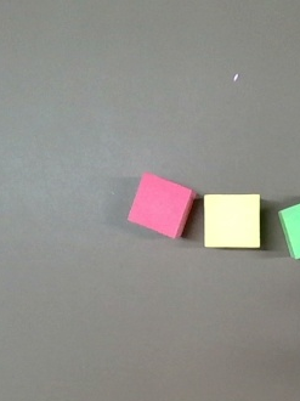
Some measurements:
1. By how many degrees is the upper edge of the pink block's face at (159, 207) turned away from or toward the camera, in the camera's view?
Away from the camera by 3 deg.
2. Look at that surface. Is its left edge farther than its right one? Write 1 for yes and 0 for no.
1
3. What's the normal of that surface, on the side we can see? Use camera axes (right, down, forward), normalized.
x=-0.17, y=-0.06, z=-0.98
